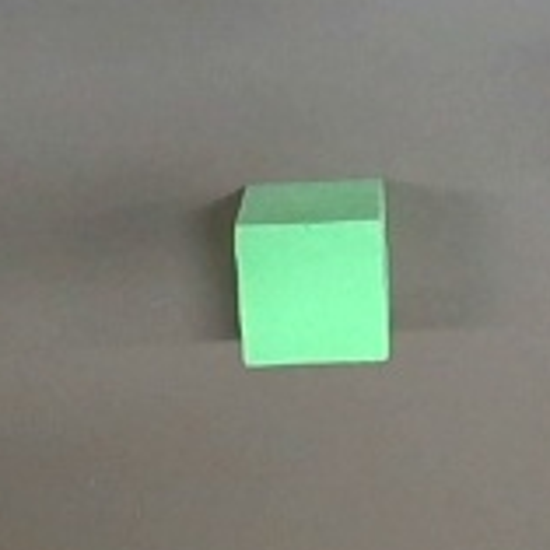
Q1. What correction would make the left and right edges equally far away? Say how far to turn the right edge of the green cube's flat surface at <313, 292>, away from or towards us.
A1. 0 degrees.

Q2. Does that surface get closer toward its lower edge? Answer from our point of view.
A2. No.

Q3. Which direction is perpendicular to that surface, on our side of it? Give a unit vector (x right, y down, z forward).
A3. [-0.03, 0.33, -0.94]

